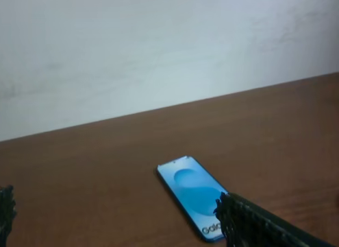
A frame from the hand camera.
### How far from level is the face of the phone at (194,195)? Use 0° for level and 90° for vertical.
1 degree

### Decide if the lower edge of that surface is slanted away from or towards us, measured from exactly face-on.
towards

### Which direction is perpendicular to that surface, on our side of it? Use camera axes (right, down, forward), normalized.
[-0.06, -0.87, -0.49]

